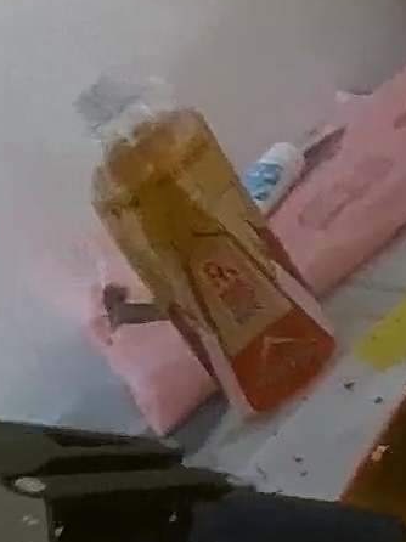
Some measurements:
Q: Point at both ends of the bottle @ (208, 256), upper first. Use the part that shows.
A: (125, 117) and (299, 393)
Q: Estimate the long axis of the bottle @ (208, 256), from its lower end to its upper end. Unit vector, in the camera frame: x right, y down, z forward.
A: [-0.56, -0.80, -0.22]
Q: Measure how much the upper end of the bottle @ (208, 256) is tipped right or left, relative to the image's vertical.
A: Left by 32°.
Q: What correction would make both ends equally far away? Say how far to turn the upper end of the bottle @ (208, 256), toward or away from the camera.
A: Turn it away from the camera by 12°.
